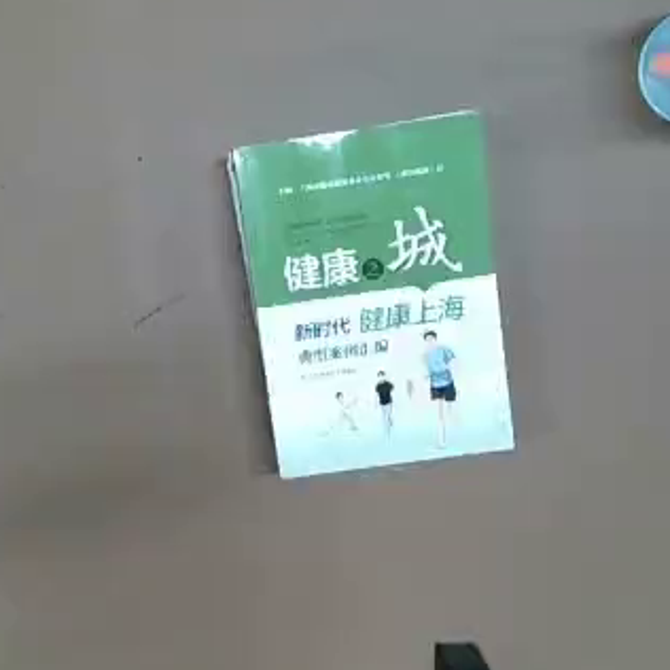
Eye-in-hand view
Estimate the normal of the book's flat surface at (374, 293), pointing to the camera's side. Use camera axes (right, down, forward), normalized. x=0.11, y=0.14, z=-0.98
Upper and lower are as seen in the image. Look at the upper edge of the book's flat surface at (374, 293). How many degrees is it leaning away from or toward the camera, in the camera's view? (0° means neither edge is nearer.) 5 degrees toward the camera
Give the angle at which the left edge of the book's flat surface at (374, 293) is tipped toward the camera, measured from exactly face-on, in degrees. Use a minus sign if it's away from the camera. 9
